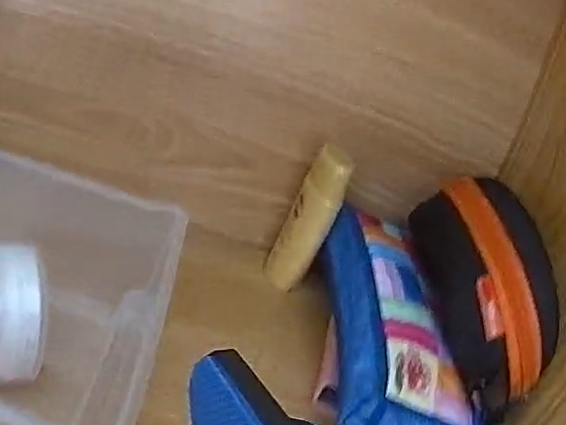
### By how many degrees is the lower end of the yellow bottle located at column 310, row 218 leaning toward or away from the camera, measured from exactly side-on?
25 deg away

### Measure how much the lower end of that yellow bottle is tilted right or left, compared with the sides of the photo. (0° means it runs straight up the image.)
25 deg left

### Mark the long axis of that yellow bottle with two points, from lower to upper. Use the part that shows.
column 276, row 286 and column 340, row 149

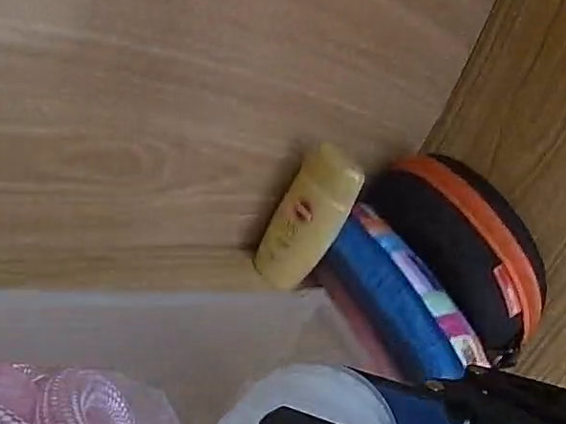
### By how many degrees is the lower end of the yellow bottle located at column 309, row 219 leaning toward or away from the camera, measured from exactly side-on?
21 deg away

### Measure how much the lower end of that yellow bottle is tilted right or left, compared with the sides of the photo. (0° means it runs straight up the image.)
30 deg left

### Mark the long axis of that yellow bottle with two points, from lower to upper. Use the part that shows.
column 271, row 285 and column 345, row 153

